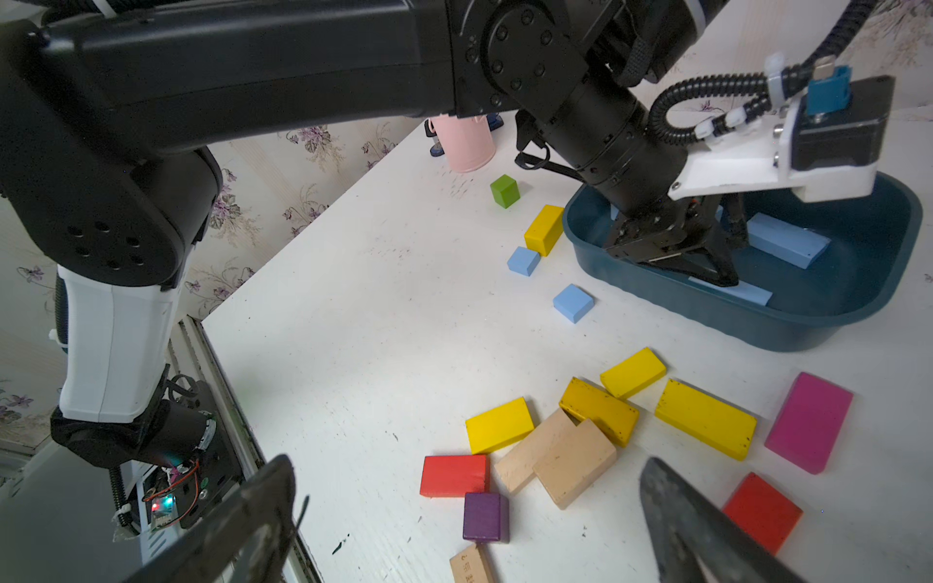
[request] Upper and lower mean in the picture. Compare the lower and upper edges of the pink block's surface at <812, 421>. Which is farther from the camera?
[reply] The upper edge.
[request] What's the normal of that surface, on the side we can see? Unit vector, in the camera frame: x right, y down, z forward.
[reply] [-0.36, -0.56, -0.75]
